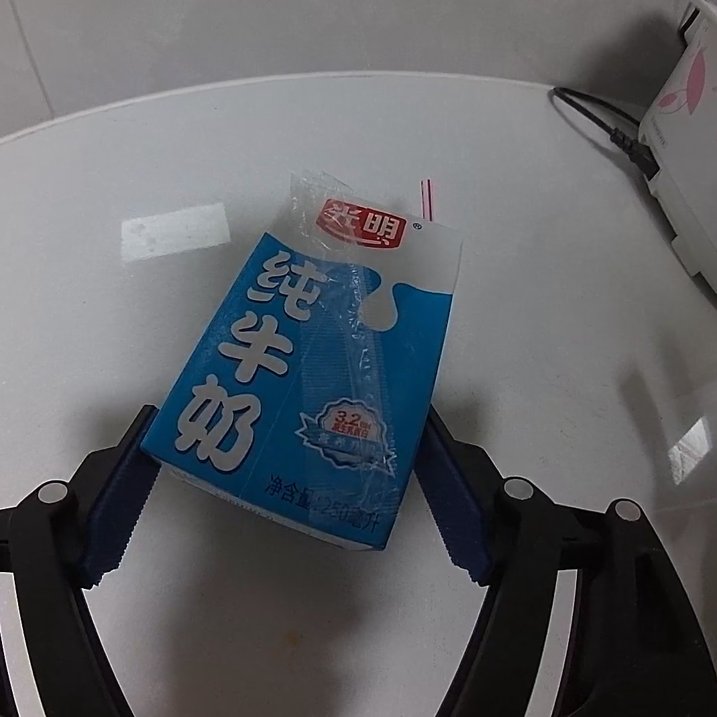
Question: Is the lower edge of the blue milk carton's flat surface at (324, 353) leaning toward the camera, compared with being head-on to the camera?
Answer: yes

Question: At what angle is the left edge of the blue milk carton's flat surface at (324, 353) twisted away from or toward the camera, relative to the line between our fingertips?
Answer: 4 degrees toward

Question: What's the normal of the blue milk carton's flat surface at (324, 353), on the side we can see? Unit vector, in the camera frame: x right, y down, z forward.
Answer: x=0.24, y=-0.40, z=-0.89

